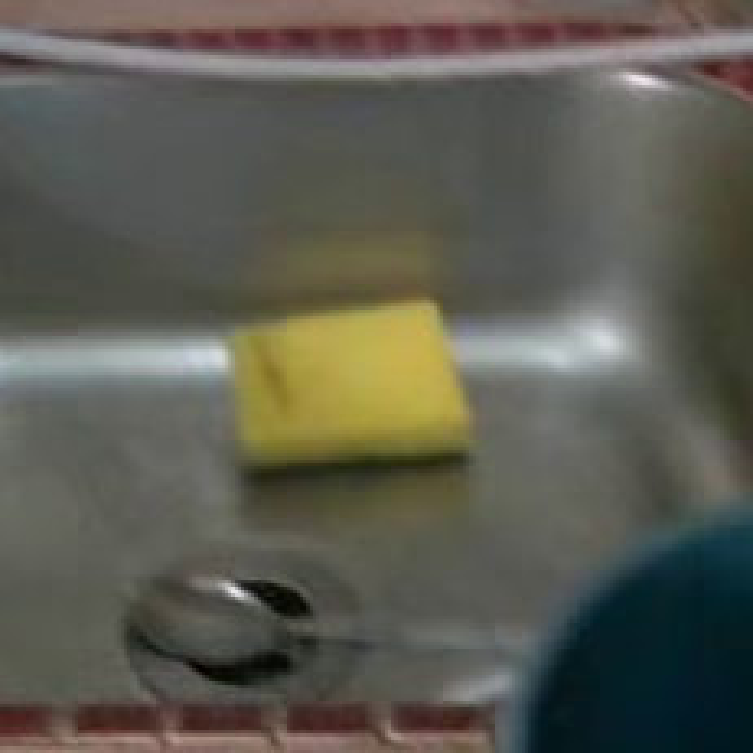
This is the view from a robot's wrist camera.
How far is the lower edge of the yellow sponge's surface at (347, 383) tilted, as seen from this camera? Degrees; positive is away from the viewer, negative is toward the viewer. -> -36
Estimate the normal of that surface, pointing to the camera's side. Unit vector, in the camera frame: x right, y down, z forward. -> (0.02, -0.59, -0.81)
